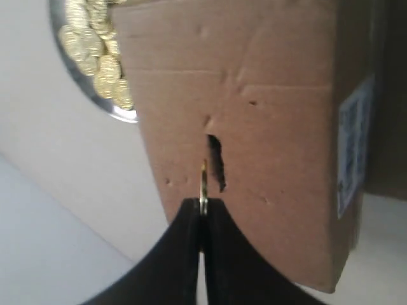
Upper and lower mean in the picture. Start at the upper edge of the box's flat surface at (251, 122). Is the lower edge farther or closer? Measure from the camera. farther
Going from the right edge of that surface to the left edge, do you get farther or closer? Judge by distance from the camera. farther
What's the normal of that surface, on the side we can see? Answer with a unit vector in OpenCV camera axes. [-0.54, 0.49, -0.68]
